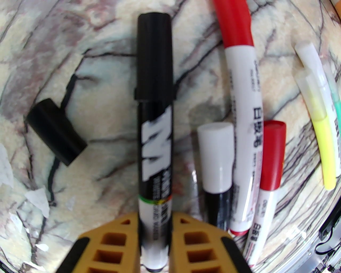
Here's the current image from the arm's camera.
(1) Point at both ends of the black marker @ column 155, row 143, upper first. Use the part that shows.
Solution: column 154, row 12 and column 156, row 272
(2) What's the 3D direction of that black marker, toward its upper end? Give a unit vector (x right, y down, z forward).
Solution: [0.01, -0.98, -0.20]
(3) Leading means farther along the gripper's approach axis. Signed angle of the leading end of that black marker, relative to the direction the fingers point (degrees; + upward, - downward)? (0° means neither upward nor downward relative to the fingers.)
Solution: 73
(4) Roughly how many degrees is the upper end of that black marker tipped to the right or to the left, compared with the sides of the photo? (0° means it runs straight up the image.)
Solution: 0 degrees
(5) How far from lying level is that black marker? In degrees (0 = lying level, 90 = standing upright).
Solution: 2 degrees
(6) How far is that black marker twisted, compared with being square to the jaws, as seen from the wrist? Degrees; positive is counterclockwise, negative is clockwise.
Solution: 1
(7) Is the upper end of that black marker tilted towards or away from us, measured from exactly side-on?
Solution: towards us
